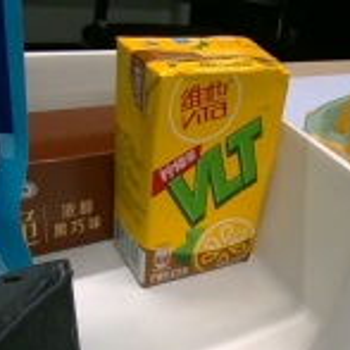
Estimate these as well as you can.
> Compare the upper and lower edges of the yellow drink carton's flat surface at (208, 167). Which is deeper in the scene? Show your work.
Normal (right, down, forward): (0.43, 0.46, -0.78)
Result: lower
